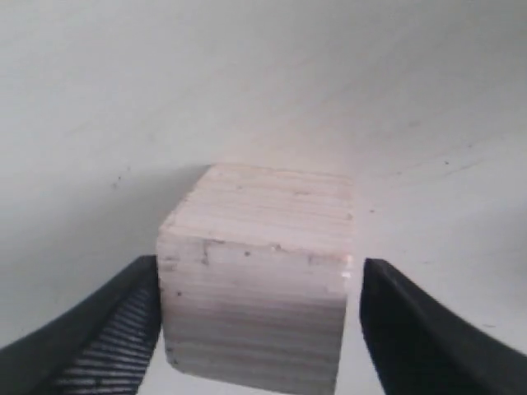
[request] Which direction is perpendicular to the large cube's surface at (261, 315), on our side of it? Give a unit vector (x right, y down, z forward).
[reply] [-0.18, 0.44, -0.88]
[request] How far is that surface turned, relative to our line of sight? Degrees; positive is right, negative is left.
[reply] -14
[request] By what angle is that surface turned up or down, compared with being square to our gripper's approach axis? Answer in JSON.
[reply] {"direction": "down", "degrees": 3}
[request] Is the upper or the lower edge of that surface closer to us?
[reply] upper
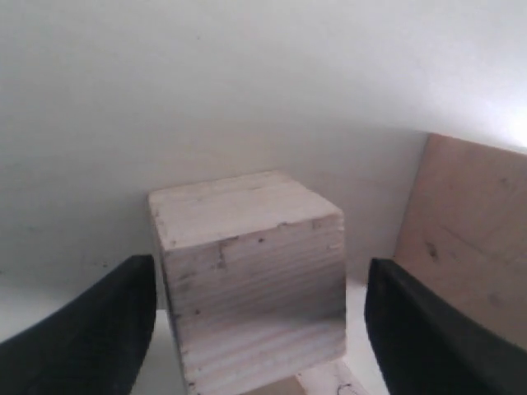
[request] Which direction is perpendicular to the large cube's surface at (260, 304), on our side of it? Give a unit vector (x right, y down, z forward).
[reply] [0.35, 0.29, -0.89]
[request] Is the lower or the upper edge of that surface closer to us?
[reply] upper
